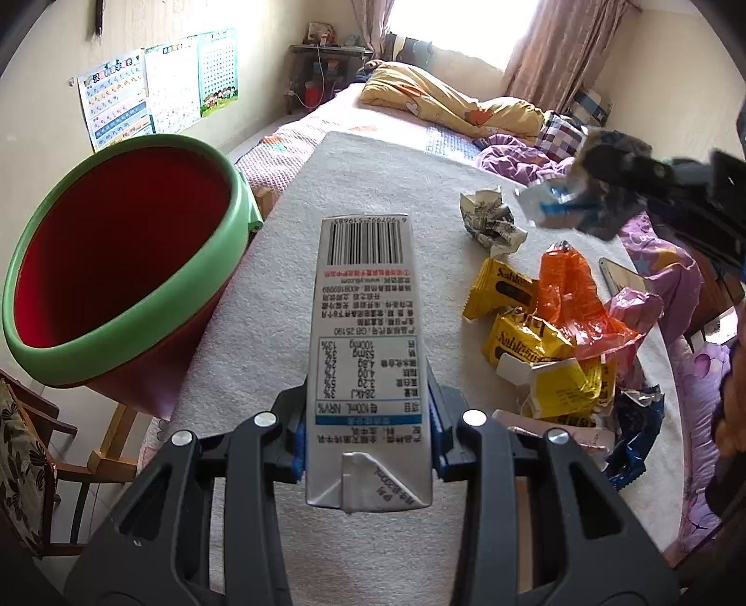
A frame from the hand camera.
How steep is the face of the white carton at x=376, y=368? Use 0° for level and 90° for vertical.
16 degrees
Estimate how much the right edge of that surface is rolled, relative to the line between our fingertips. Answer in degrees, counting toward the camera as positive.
2
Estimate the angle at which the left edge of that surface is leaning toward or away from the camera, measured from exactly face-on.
1 degree away
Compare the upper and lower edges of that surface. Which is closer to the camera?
Lower
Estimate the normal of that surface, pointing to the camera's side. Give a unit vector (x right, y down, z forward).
(-0.02, -0.41, -0.91)
